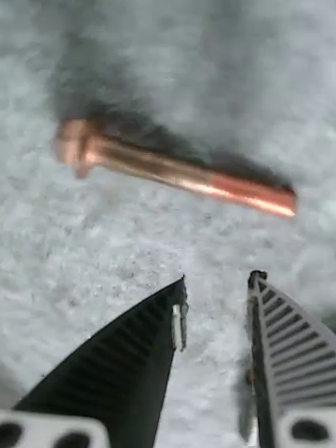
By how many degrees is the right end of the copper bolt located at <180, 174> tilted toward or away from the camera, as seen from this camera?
Toward the camera by 2°
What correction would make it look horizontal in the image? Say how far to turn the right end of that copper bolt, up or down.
Turn it up by 16°
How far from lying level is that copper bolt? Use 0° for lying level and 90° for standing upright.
1°
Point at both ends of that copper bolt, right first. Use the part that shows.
<297, 207> and <57, 139>
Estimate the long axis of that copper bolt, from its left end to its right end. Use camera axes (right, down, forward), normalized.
(0.96, 0.27, -0.03)
